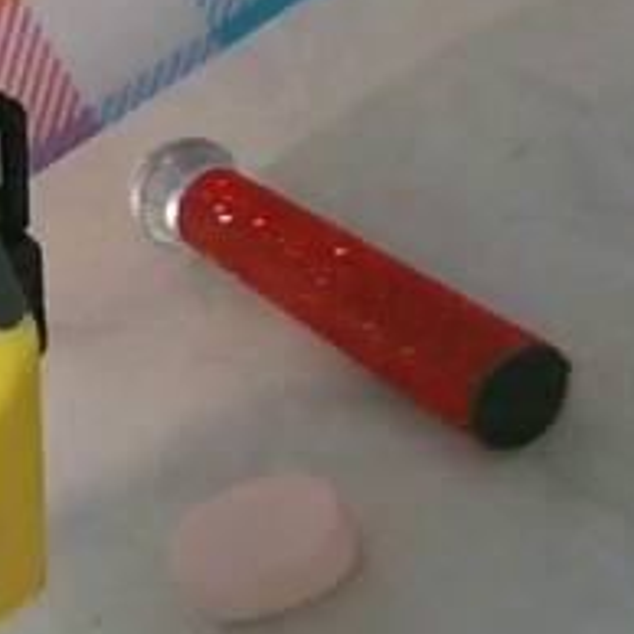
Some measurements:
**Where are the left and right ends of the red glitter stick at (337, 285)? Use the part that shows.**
(143, 161) and (552, 424)

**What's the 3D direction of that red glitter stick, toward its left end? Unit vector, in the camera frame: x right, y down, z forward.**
x=-0.56, y=-0.41, z=0.72

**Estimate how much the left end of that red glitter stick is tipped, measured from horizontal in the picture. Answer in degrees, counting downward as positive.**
-33

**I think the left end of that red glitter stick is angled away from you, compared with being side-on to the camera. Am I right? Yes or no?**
Yes.

